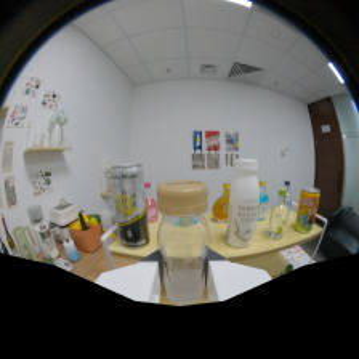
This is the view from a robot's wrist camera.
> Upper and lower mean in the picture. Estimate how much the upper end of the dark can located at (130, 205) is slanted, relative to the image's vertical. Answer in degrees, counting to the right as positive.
-8
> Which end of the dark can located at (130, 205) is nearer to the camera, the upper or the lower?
upper
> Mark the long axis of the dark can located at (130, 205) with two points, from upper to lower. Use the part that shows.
(127, 164) and (137, 245)
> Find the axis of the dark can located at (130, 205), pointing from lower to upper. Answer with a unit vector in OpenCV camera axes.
(-0.03, -0.99, -0.16)
